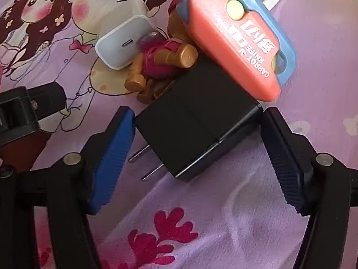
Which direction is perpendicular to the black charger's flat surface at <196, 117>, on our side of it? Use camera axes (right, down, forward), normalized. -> x=-0.32, y=-0.24, z=-0.92
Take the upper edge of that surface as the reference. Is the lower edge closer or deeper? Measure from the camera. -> closer
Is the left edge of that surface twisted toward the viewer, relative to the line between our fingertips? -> no
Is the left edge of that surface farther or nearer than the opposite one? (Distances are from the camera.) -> farther
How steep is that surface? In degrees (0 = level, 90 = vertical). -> 4°
